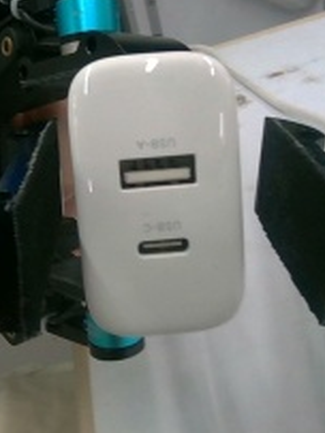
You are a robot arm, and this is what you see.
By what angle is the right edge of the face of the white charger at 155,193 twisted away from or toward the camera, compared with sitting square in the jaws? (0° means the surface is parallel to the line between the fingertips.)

1 degree away

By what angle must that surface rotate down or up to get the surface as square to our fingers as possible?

turn it 13 degrees down

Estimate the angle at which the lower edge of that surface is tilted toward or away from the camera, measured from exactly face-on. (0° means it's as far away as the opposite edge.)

6 degrees away

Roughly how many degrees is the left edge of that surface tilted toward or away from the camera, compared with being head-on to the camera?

5 degrees toward

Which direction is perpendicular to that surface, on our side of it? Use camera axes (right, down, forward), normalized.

x=0.11, y=0.16, z=-0.98

